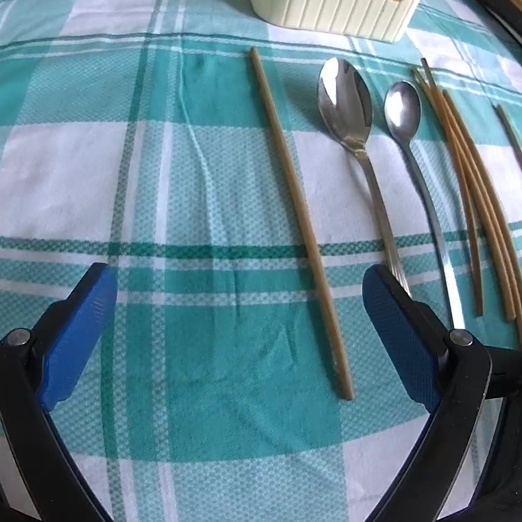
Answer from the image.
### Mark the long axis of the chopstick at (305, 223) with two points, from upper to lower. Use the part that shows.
(250, 48) and (349, 400)

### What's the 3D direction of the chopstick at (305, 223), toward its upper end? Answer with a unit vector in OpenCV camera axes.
x=-0.20, y=-0.94, z=0.28

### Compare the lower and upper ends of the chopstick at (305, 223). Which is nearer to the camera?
the lower end

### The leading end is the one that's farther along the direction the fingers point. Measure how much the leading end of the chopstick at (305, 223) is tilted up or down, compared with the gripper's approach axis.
up by 43 deg

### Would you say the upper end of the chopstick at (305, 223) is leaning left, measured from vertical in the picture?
yes

